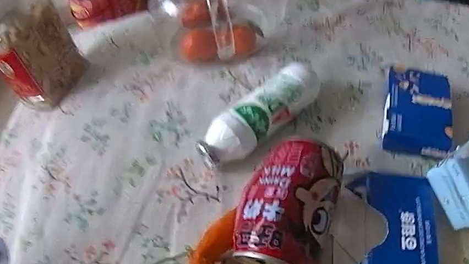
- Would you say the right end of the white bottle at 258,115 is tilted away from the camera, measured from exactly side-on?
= Yep
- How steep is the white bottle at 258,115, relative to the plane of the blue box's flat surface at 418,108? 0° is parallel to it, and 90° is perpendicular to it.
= 2 degrees
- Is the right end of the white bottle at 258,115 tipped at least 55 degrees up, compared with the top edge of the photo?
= Nope
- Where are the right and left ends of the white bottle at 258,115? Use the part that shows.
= 313,71 and 204,161
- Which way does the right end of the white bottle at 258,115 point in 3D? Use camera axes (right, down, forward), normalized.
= x=0.73, y=-0.62, z=0.28
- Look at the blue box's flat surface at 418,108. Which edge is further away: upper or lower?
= Upper
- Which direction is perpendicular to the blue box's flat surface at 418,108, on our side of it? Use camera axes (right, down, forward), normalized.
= x=-0.21, y=-0.64, z=-0.74
